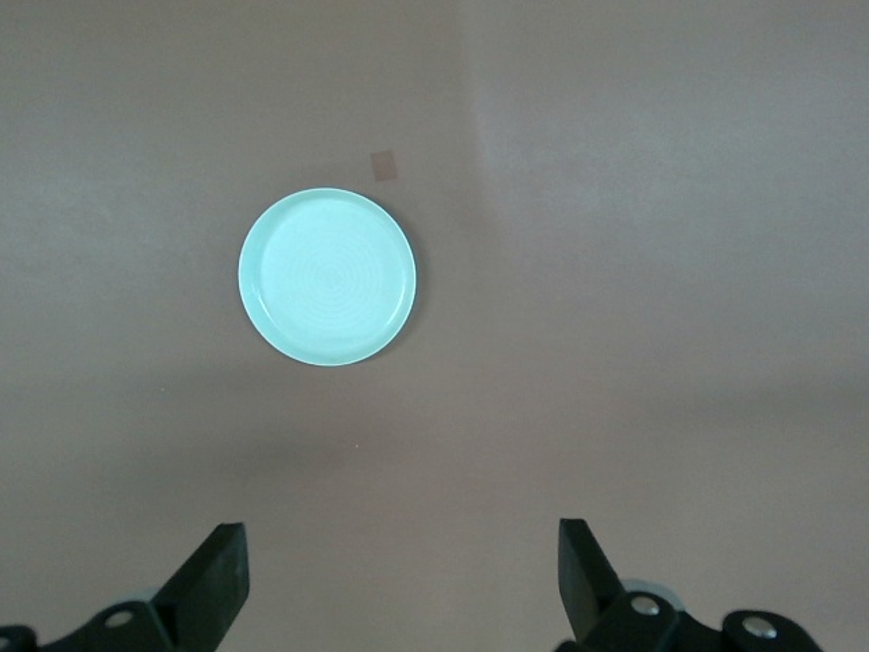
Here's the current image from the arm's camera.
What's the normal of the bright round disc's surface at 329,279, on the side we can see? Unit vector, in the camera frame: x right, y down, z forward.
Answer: (0.00, 0.14, -0.99)
